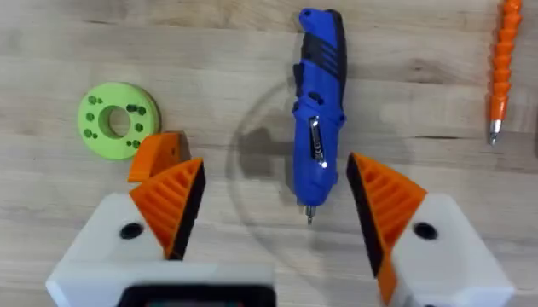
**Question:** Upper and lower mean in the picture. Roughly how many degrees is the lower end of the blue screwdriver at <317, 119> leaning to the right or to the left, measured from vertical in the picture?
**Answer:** 5 deg left

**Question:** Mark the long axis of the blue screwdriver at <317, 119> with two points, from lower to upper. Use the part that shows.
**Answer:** <308, 223> and <327, 8>

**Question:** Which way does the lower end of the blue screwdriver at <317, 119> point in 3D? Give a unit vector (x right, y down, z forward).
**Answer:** [-0.08, 0.99, 0.09]

